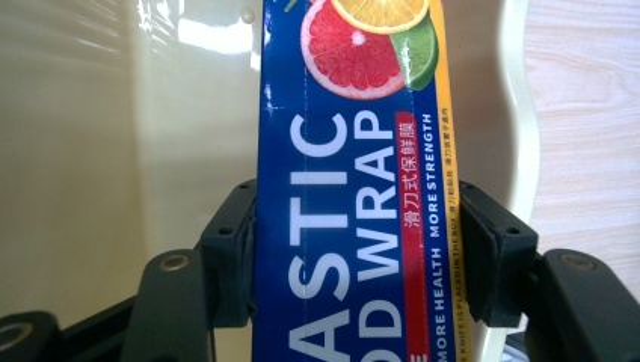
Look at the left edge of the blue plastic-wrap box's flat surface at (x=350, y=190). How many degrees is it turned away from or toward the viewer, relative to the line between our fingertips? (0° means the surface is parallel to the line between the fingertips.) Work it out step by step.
Normal (right, down, forward): (0.05, -0.11, -0.99)
Line between the fingertips: (1.00, 0.00, 0.00)
Result: Toward by 3°.
